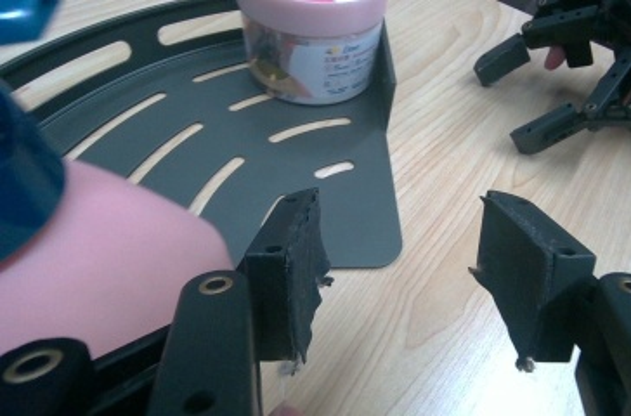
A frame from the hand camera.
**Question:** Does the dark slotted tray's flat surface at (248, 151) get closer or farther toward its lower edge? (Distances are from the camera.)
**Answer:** closer

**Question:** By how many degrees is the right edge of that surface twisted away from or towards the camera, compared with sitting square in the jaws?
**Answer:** 7 degrees away from the camera

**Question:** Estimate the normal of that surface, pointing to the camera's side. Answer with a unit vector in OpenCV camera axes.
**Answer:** (0.01, -0.59, -0.81)

